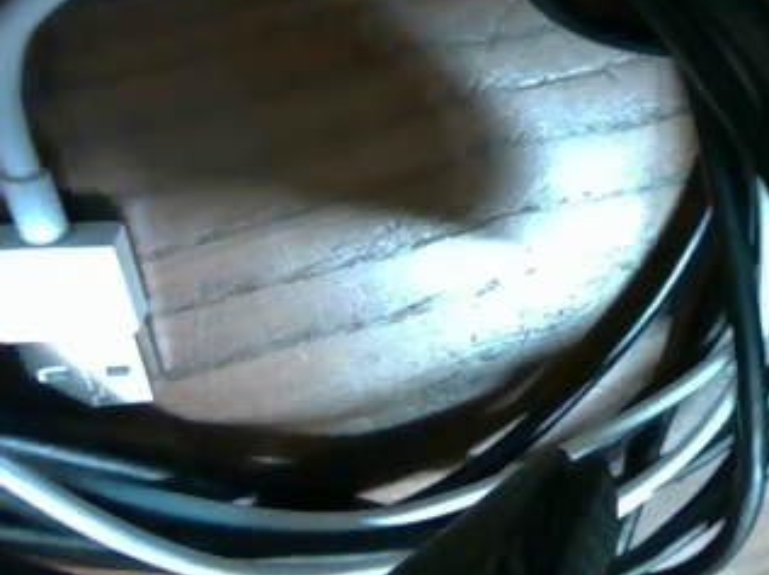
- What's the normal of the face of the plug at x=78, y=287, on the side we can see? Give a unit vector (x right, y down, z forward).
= x=-0.01, y=0.61, z=-0.79
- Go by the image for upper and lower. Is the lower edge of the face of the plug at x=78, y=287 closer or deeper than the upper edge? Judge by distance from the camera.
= deeper
